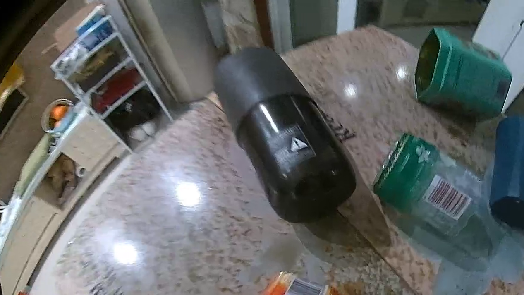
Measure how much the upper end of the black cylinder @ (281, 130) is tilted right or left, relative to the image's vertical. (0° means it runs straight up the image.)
Left by 29 degrees

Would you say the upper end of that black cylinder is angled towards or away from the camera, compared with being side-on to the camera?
Away from the camera

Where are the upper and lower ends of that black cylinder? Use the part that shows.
(235, 51) and (326, 214)

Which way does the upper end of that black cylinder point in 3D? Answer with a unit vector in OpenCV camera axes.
x=-0.37, y=-0.75, z=0.55

